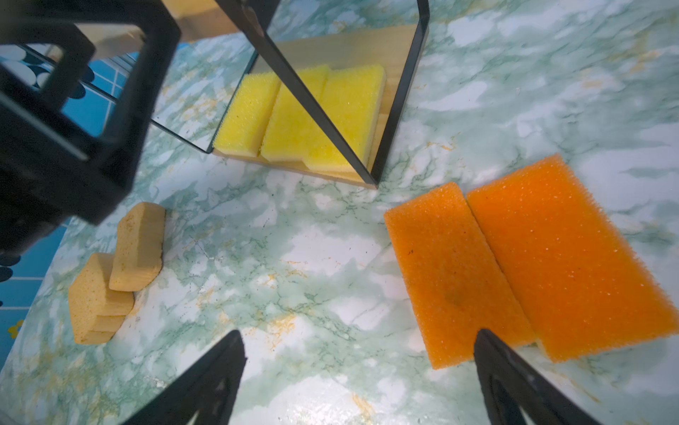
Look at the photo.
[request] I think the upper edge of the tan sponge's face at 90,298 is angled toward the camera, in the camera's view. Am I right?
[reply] no
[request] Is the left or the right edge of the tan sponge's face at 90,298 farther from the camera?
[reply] left
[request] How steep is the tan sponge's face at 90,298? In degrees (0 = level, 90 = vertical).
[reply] 3 deg
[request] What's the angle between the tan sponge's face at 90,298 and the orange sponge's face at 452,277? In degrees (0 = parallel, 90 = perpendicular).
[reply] 3 deg
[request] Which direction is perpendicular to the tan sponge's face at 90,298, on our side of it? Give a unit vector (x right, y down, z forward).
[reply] (-0.44, -0.27, -0.86)
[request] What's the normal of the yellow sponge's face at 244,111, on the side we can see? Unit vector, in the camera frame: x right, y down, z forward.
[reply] (-0.44, -0.32, -0.84)
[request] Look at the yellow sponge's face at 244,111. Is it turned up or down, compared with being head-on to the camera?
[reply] up
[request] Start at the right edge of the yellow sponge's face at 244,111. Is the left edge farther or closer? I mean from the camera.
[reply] farther
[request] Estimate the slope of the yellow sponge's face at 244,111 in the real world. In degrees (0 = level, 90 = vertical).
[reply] 0 deg
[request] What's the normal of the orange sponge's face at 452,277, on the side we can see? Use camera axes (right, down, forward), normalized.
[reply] (-0.45, -0.31, -0.84)
